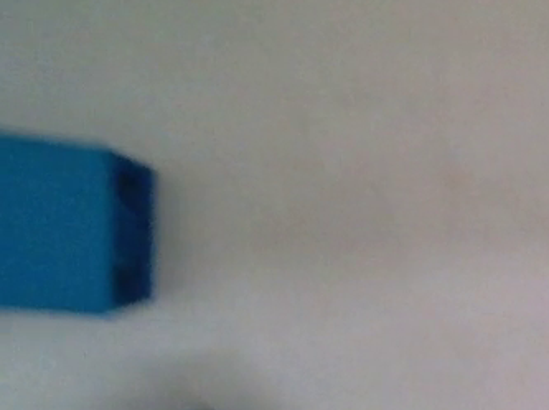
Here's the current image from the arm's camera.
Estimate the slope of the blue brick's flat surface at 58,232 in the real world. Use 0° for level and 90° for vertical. 1 degree.
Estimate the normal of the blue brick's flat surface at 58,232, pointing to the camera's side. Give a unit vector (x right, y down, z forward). x=-0.06, y=-0.05, z=-1.00
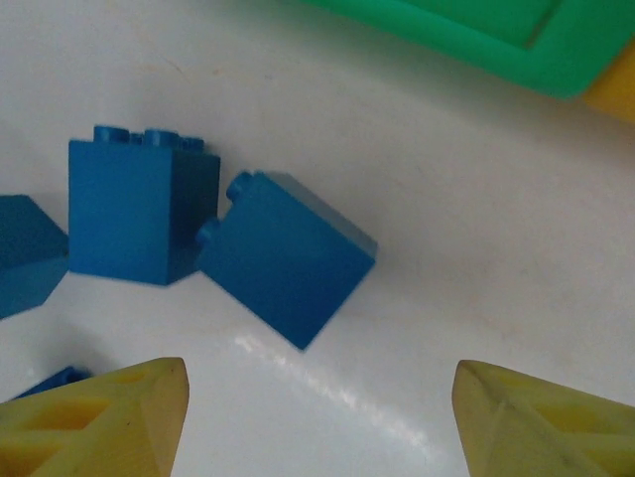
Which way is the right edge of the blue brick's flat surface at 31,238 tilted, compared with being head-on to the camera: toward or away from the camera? Away from the camera.
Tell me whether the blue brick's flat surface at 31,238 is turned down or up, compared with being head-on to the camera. Up.
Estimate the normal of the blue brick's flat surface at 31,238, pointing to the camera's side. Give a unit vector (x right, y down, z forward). x=0.67, y=-0.70, z=-0.23
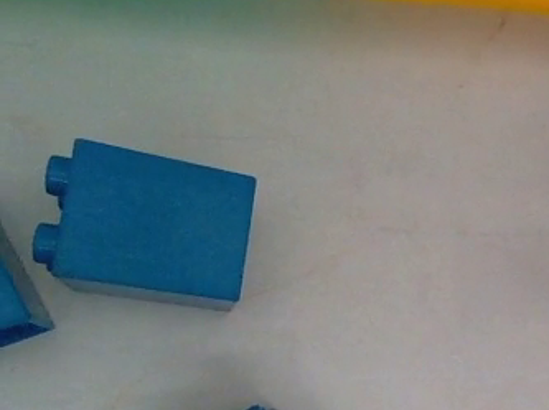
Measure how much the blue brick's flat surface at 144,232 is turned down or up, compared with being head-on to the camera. 10 degrees up.
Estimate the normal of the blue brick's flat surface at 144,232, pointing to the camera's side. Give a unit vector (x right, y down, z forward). x=0.13, y=-0.22, z=-0.97
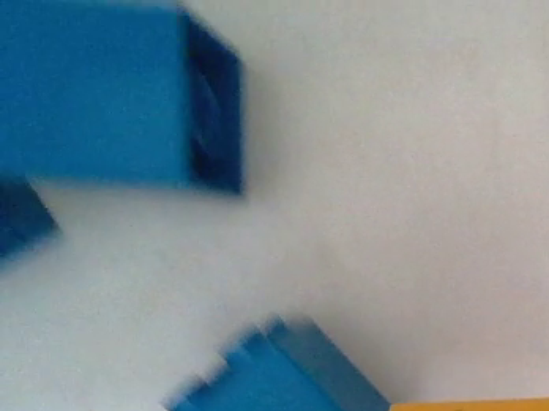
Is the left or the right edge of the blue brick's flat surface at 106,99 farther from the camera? The left edge.
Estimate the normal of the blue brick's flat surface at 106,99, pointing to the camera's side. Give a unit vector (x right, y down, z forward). x=-0.27, y=-0.04, z=-0.96
